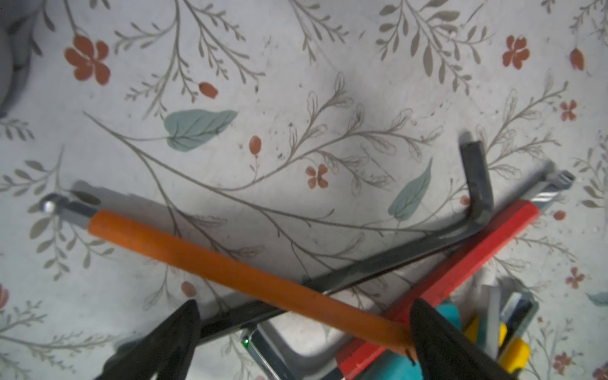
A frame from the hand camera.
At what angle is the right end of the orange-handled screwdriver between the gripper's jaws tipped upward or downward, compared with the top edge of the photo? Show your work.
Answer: Ends: right (416, 346); left (42, 199)
Result: Down by 21°.
